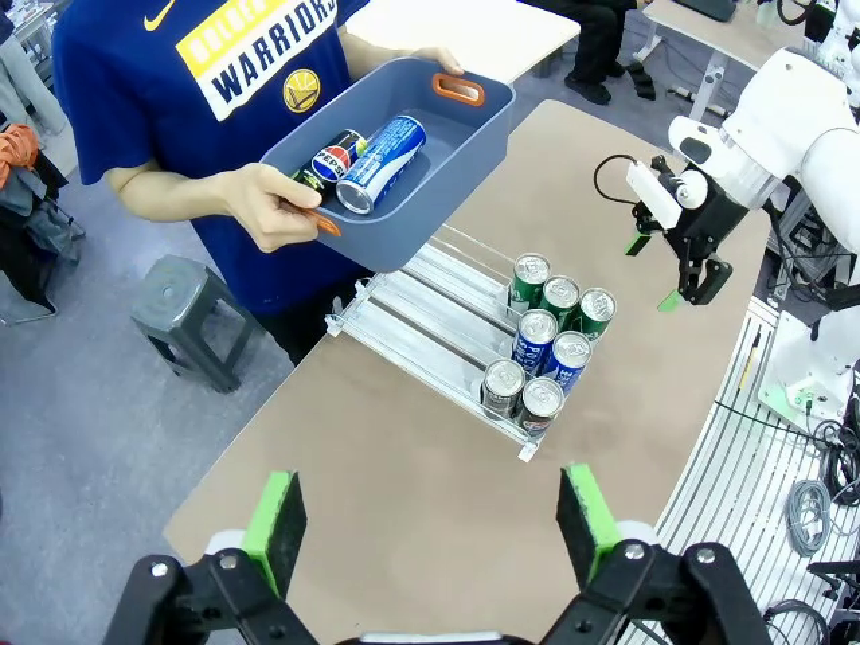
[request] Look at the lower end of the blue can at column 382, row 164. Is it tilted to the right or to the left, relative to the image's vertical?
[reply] Left
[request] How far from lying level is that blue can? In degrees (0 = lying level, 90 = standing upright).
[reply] 5 degrees
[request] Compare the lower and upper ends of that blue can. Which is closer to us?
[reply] Lower
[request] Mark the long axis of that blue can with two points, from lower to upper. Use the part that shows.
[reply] column 348, row 208 and column 418, row 121
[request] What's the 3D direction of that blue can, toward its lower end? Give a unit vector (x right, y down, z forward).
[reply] x=-0.50, y=0.81, z=-0.30
